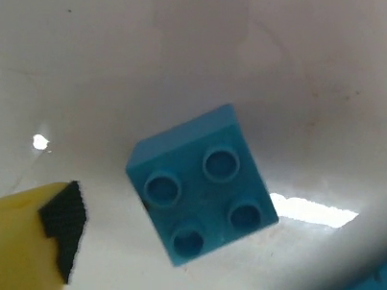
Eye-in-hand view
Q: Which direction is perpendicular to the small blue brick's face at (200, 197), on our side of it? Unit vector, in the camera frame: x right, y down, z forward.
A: [-0.01, 0.28, -0.96]
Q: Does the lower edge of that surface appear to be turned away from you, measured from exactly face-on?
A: yes
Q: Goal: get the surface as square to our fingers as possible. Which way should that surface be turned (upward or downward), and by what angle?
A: turn it 22 degrees down
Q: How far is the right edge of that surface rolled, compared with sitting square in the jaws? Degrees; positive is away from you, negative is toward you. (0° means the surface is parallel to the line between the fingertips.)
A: 6
